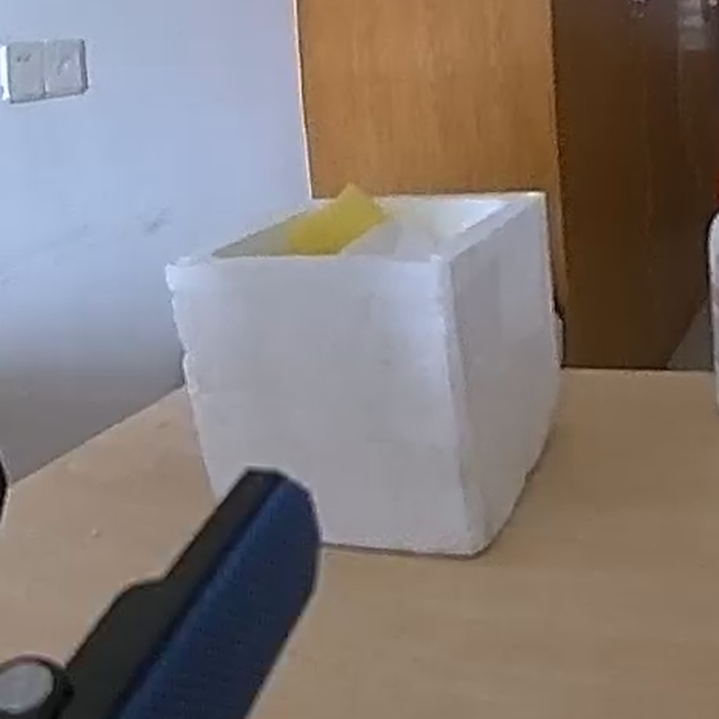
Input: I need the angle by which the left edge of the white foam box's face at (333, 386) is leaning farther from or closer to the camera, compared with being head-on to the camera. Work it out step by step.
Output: Normal (right, down, forward): (-0.42, 0.34, -0.84)
Result: farther from the camera by 28 degrees
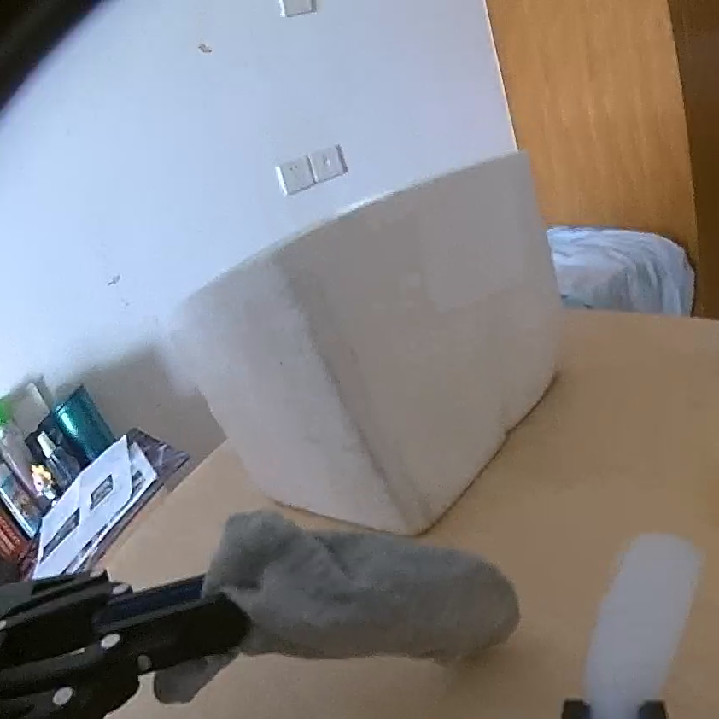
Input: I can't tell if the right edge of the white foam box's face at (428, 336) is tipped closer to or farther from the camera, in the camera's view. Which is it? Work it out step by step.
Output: Normal (right, down, forward): (0.61, -0.01, -0.79)
Result: farther from the camera
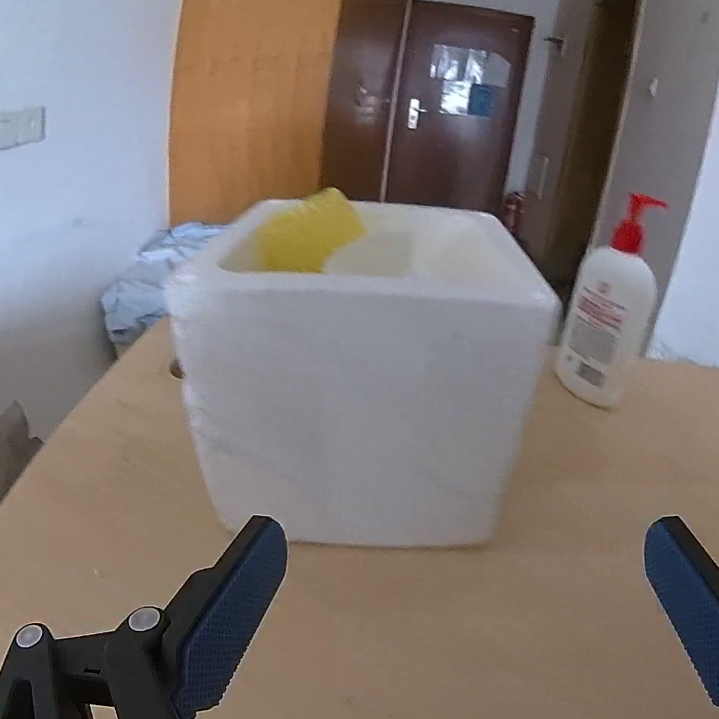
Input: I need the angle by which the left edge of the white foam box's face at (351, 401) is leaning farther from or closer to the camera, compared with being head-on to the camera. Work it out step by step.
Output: Normal (right, down, forward): (-0.05, 0.50, -0.86)
Result: farther from the camera by 4 degrees
